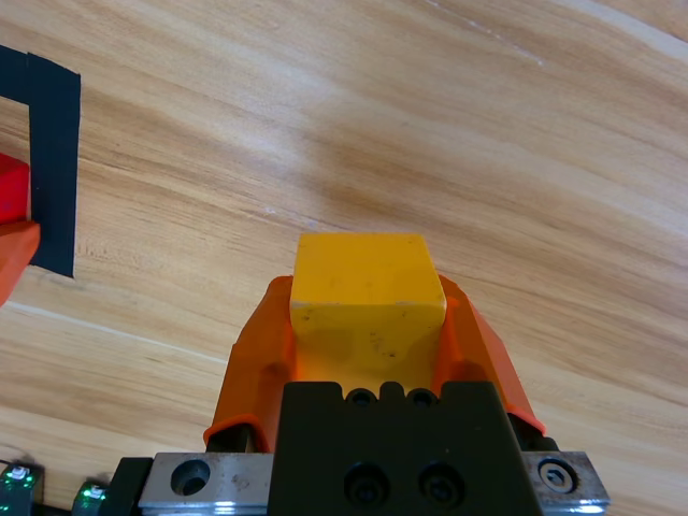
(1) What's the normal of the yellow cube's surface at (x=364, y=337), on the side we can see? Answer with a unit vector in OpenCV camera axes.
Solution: [-0.02, 0.51, -0.86]
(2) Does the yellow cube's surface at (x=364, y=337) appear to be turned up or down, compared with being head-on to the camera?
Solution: Down
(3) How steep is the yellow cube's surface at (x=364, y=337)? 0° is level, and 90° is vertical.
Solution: 1°
